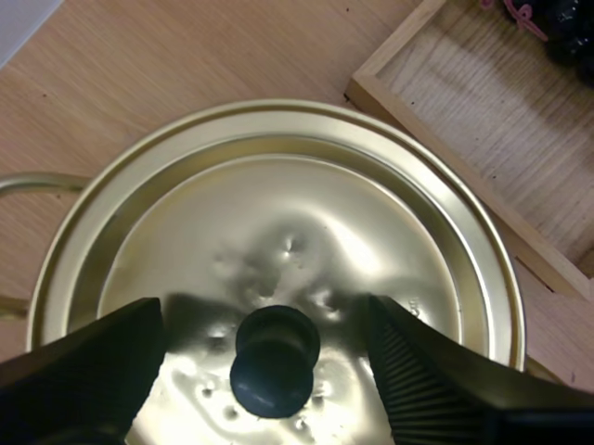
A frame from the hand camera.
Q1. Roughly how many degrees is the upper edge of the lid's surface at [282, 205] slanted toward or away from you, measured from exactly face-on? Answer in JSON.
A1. {"direction": "away", "degrees": 4}

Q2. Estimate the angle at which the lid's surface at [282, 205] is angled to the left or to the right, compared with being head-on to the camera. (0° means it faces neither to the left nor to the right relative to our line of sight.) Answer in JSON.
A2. {"direction": "left", "degrees": 2}

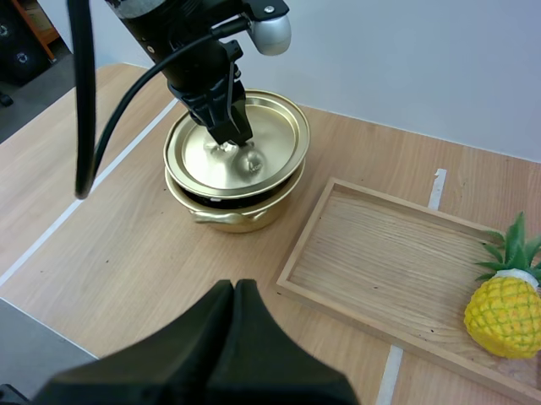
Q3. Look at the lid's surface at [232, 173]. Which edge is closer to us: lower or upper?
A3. the lower edge

